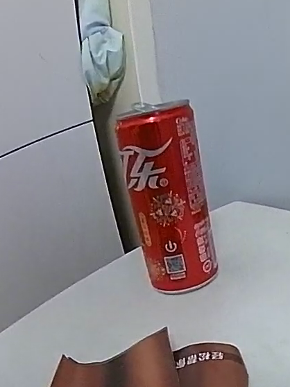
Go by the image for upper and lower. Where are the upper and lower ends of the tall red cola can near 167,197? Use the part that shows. 149,104 and 189,291
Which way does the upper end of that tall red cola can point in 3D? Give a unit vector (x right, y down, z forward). x=-0.24, y=-0.93, z=-0.27
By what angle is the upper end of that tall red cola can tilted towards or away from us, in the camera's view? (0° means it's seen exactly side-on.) 18 degrees towards
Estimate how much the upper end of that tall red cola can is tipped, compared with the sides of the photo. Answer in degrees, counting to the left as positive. 12
